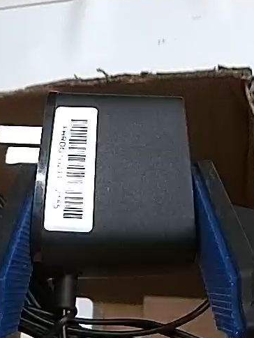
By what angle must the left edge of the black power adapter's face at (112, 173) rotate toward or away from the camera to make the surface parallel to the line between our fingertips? turn it 1° away from the camera
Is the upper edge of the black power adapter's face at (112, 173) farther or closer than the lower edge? farther
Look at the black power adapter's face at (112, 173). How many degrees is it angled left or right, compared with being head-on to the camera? 1° right
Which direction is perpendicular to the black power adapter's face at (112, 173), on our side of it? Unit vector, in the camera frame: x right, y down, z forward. (0.05, -0.47, -0.88)
